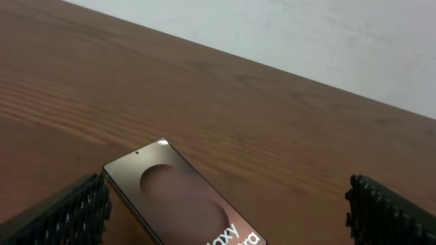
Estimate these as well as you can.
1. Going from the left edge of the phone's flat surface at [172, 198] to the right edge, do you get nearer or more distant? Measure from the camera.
More distant
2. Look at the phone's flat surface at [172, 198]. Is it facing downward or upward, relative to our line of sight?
Upward
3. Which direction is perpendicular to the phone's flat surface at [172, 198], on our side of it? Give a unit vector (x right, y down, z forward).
x=0.27, y=-0.74, z=-0.62
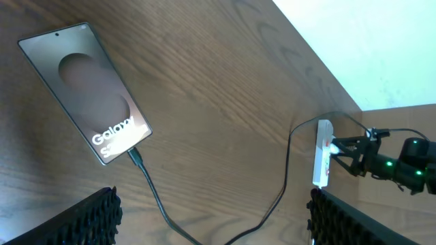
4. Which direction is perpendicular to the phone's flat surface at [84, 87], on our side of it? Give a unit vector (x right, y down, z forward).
x=0.66, y=-0.03, z=-0.75
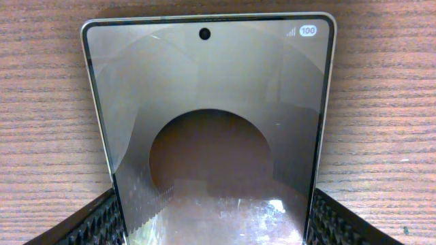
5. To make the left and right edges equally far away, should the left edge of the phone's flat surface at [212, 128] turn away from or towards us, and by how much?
Turn it towards us by 3°
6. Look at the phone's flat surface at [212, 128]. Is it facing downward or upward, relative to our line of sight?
Downward
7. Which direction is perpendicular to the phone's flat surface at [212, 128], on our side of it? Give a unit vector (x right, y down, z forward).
x=-0.04, y=0.33, z=-0.94
